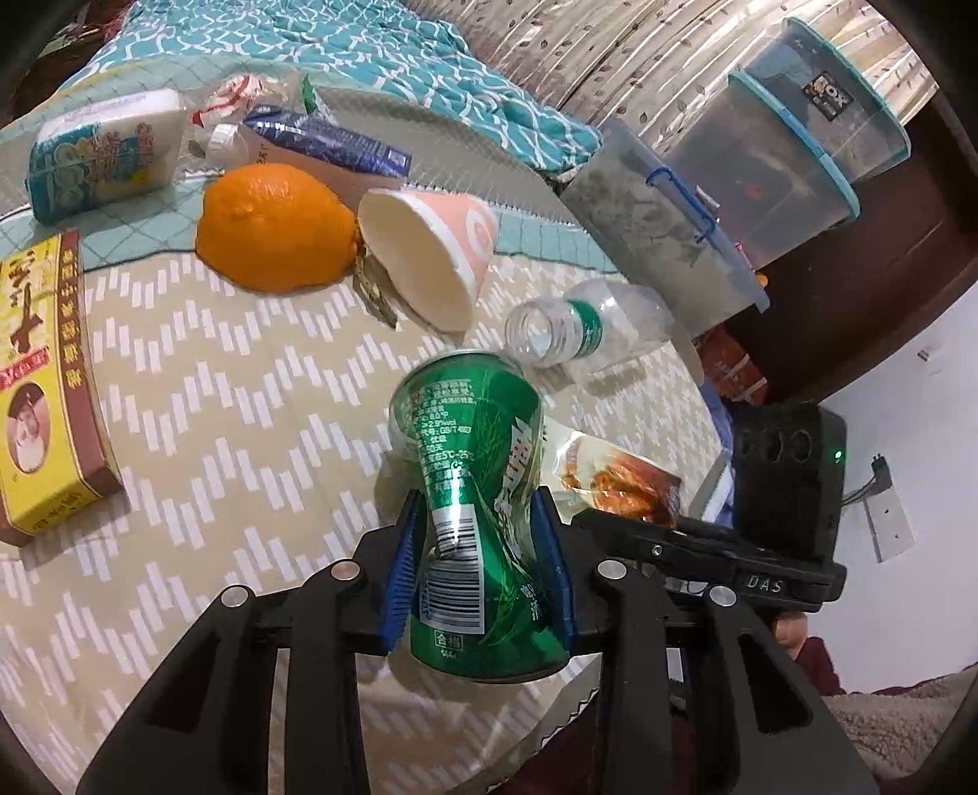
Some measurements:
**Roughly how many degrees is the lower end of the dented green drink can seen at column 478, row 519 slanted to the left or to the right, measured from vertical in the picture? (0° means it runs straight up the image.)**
right by 1 degree

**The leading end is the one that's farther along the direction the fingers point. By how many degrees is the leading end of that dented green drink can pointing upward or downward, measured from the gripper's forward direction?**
up by 53 degrees

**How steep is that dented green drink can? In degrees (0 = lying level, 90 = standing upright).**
8 degrees

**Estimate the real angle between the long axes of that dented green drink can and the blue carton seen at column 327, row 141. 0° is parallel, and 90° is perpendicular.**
89 degrees

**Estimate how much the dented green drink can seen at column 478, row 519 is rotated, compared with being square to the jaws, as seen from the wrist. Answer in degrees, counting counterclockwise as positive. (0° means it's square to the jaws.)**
2

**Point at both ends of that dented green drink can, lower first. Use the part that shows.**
column 482, row 686 and column 475, row 350

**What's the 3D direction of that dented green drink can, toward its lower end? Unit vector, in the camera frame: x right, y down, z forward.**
x=0.03, y=0.91, z=-0.41

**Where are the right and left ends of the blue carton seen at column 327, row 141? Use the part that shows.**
column 410, row 172 and column 243, row 119

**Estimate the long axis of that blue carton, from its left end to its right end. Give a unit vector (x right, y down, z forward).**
x=0.82, y=0.23, z=0.52

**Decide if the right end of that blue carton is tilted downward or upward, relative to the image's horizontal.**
down

